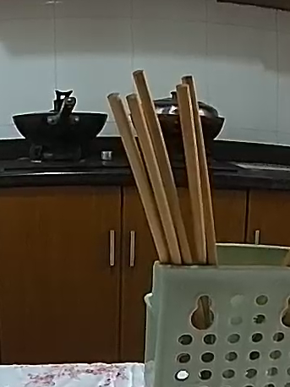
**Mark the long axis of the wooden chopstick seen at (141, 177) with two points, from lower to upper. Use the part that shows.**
(166, 262) and (114, 93)

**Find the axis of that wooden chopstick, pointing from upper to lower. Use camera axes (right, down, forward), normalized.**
[0.25, 0.85, 0.47]

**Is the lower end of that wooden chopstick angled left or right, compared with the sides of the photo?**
right

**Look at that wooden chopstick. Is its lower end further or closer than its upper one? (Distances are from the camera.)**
further

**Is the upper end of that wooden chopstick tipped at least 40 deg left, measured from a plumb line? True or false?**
false

